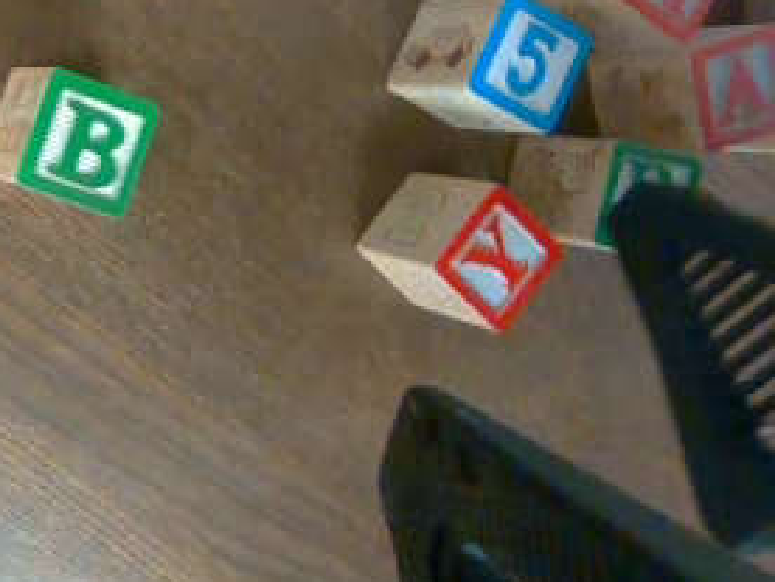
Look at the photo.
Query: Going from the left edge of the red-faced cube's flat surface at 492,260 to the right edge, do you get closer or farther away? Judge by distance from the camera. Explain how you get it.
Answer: Normal (right, down, forward): x=0.61, y=0.20, z=-0.77
Result: farther away
